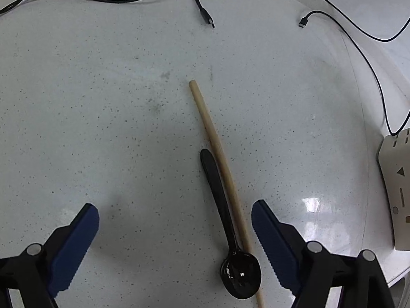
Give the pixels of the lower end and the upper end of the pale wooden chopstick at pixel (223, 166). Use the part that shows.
(249, 253) and (192, 80)

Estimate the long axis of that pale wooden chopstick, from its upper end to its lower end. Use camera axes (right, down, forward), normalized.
x=0.32, y=0.94, z=-0.11

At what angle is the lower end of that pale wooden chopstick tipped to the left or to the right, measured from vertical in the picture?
18° to the right

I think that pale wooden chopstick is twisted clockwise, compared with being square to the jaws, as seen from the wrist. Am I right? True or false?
false

